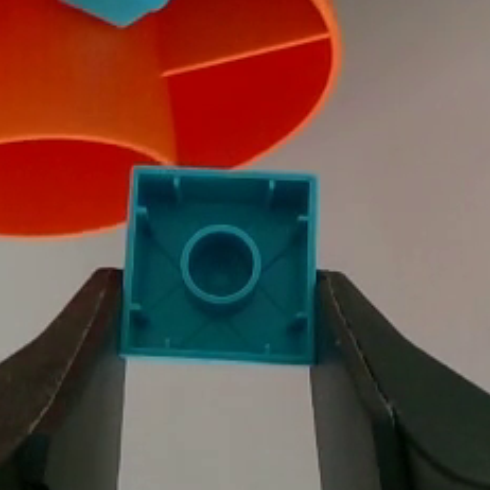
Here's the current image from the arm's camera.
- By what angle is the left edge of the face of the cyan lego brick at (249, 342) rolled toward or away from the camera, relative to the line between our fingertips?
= 2° away from the camera
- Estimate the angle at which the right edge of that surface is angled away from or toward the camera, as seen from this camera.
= 1° toward the camera
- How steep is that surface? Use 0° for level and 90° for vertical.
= 90°
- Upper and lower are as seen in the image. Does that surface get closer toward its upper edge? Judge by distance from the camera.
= no
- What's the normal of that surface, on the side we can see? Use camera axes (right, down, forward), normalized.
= [-0.02, -0.31, -0.95]
